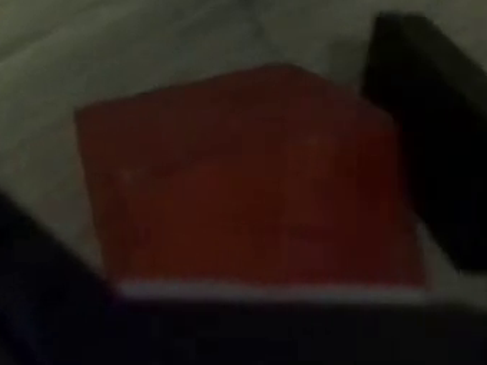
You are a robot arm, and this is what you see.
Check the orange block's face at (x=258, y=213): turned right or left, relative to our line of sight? right
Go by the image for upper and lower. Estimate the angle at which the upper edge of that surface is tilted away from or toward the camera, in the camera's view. 5° away
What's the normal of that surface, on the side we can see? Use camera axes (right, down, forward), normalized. (0.23, -0.12, -0.97)
